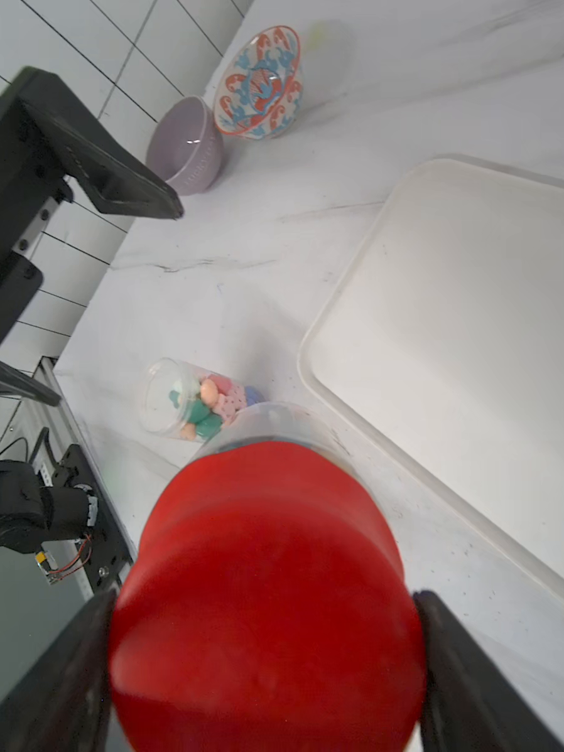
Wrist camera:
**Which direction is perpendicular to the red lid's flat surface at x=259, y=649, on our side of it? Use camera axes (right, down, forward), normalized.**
x=-0.04, y=-0.15, z=-0.99

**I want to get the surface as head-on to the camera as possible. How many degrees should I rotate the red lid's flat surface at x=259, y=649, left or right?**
Turn it 6 deg right

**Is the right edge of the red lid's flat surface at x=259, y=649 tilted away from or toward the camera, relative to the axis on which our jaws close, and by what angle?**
5 deg toward the camera

